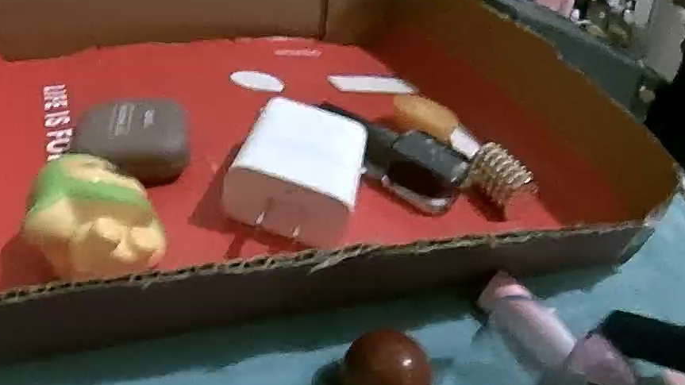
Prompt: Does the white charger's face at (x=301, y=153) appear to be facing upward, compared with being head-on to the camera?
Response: Yes

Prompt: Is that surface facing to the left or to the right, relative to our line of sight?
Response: Right

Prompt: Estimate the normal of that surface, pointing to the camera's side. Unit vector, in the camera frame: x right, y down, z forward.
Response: (0.31, -0.76, -0.57)

